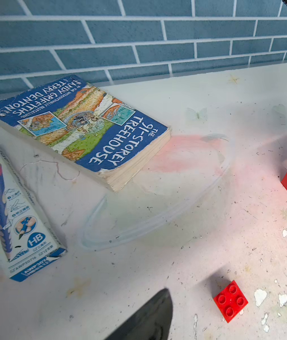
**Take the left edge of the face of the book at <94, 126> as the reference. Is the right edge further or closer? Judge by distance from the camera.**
Closer.

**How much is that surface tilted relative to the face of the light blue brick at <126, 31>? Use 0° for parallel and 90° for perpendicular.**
86°.

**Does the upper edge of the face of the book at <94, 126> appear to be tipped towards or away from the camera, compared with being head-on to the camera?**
Away from the camera.

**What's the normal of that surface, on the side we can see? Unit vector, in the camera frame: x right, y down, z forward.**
(-0.19, -0.58, -0.80)

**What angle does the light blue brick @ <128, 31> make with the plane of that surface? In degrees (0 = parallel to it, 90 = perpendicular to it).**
4°.

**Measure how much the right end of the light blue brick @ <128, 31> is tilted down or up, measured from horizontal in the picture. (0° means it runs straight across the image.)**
Up by 1°.

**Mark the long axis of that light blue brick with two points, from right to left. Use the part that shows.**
<162, 30> and <90, 32>

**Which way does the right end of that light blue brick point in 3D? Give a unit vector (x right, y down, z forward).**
(0.94, -0.32, -0.09)

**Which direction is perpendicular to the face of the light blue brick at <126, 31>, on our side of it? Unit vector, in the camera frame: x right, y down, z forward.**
(0.22, 0.80, -0.55)

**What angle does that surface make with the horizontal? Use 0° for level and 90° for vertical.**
90°.

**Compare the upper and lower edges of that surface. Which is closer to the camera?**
The upper edge.

